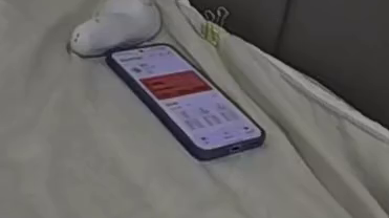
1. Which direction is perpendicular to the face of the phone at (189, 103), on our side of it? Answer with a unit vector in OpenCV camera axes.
(0.23, -0.82, -0.52)
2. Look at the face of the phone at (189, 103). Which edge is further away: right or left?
the right edge
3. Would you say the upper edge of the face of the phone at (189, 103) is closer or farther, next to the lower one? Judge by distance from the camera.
farther
